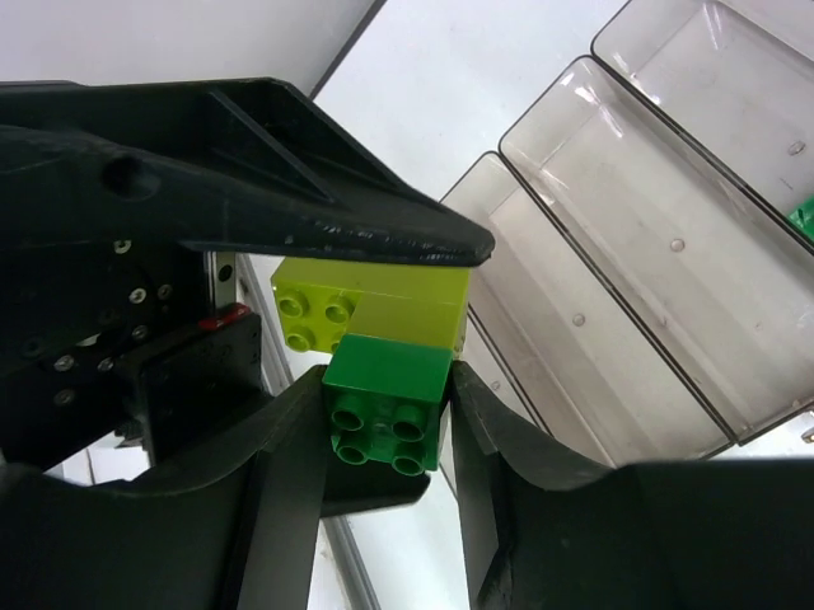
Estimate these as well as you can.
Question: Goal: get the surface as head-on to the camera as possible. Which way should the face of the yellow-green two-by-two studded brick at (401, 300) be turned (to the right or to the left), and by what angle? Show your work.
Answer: Normal (right, down, forward): x=0.00, y=-0.75, z=-0.67
Result: turn it 1 degree right

